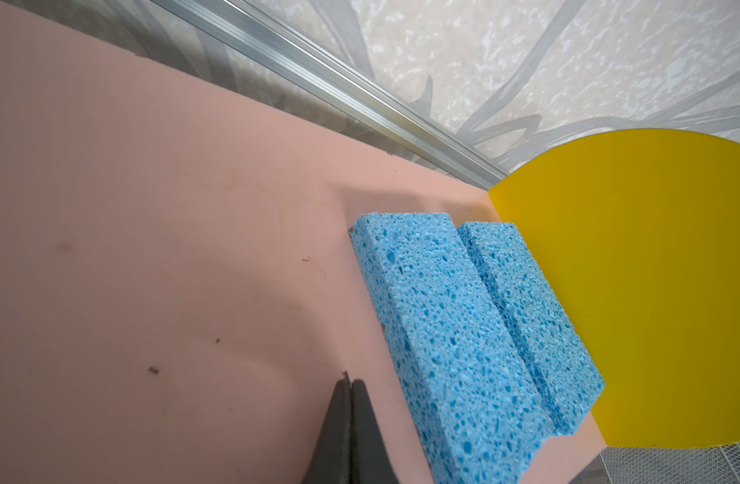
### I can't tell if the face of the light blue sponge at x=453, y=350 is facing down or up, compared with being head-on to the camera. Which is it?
Up

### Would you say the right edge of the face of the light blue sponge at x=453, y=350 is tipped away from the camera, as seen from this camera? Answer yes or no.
Yes

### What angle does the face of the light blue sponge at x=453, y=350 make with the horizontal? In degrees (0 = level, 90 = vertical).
1 degree

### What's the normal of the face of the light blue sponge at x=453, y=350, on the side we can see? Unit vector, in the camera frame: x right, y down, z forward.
(0.56, -0.47, -0.68)

